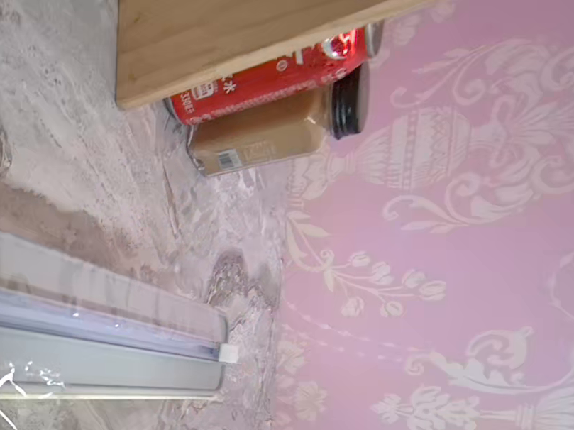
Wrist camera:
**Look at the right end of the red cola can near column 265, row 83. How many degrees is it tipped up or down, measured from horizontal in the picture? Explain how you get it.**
Ends: right column 381, row 43; left column 169, row 116
Result: Up by 19°

